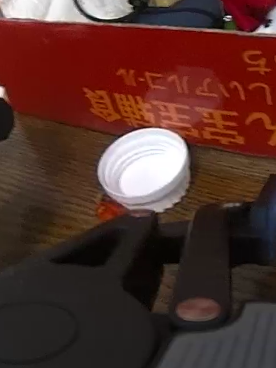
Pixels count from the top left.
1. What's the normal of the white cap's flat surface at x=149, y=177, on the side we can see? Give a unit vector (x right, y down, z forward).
(-0.31, -0.59, -0.75)
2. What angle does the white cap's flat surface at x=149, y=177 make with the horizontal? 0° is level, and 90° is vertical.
5 deg
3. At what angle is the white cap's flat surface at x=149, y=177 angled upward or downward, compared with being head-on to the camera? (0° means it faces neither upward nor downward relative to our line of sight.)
up by 39 deg
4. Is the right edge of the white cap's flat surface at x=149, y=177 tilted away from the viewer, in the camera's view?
no
